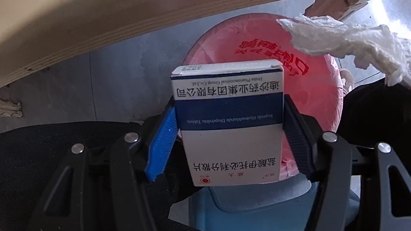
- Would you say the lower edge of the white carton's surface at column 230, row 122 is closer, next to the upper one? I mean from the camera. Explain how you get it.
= Normal (right, down, forward): (-0.08, 0.46, -0.89)
Result: no
